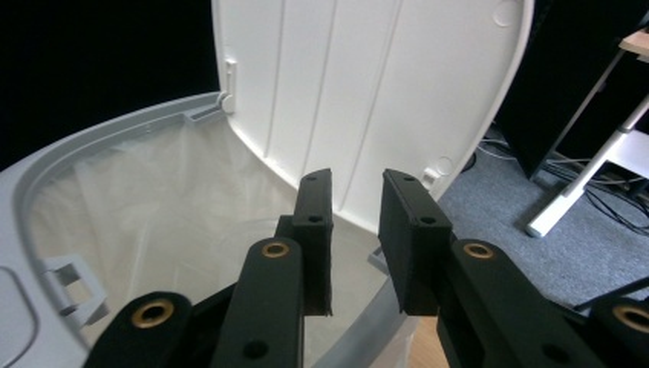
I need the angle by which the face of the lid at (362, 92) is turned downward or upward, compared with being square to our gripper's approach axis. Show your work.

Normal (right, down, forward): (-0.66, 0.36, -0.66)
Fingers: (-0.01, -0.31, 0.95)
Result: 11 degrees down

